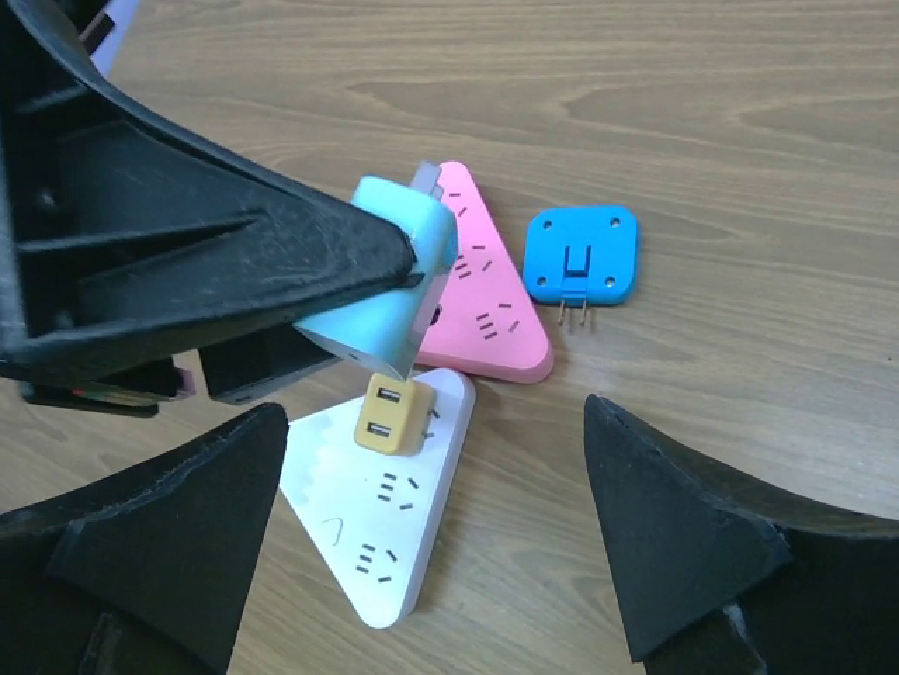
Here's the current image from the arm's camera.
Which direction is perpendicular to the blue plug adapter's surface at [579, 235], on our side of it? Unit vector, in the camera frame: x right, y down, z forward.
(-0.41, -0.23, -0.88)

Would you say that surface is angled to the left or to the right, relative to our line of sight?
Left

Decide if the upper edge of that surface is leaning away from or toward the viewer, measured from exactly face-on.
Away

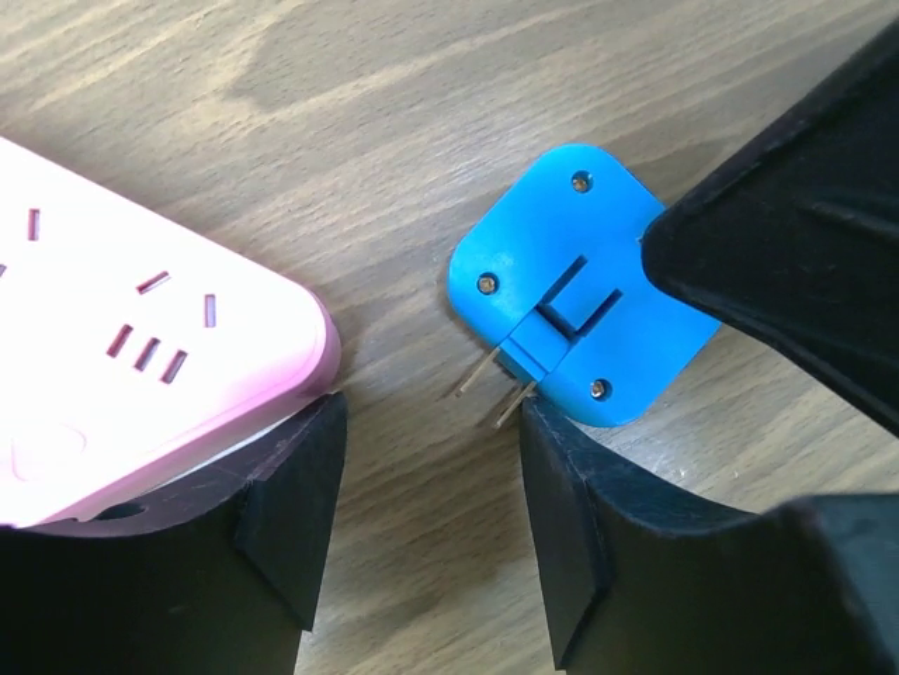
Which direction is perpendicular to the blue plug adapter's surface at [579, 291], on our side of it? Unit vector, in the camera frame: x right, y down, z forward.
(0.05, -0.01, -1.00)

